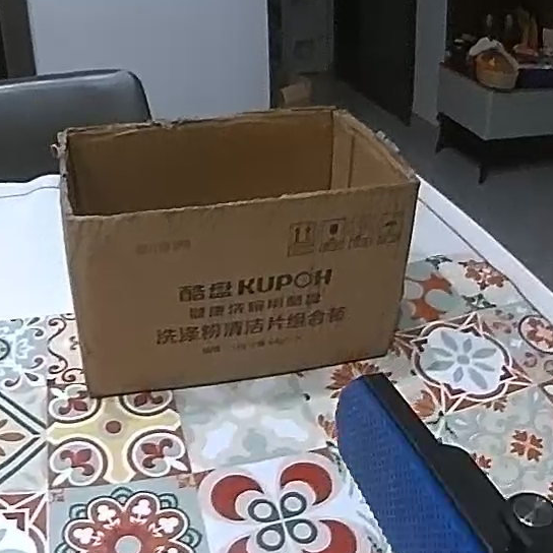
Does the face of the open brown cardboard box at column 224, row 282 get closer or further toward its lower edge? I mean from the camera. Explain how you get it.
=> Normal (right, down, forward): (0.28, 0.58, -0.77)
Result: Further.
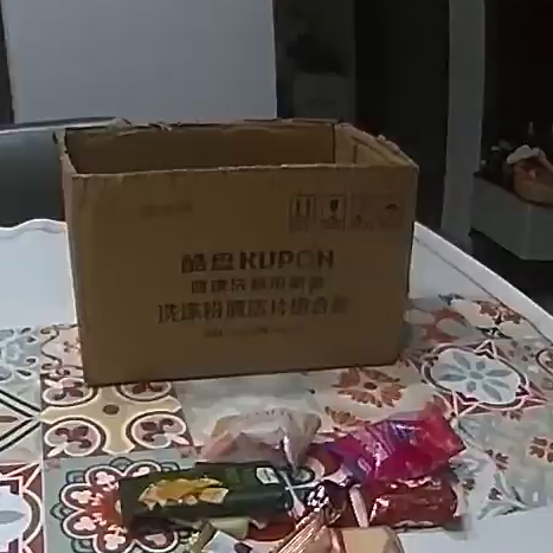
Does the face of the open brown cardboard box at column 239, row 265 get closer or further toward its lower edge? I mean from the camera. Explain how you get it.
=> Normal (right, down, forward): (0.27, 0.41, -0.87)
Result: Further.
